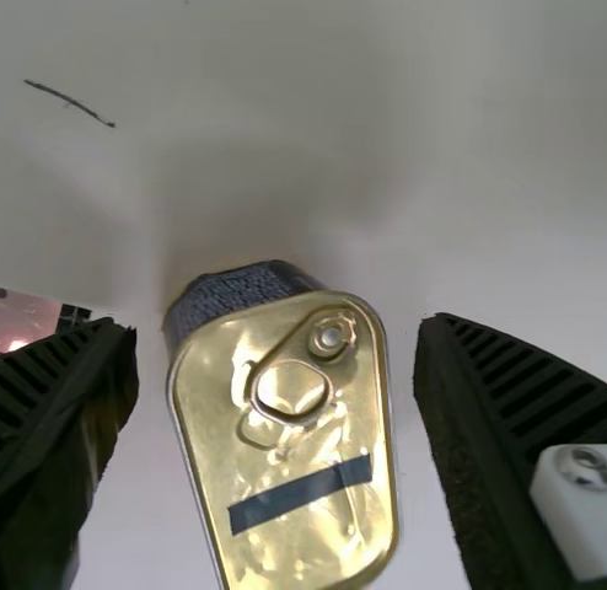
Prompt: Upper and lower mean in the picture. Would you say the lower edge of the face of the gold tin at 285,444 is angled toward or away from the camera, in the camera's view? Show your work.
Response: Normal (right, down, forward): [0.22, 0.17, -0.96]
Result: Away

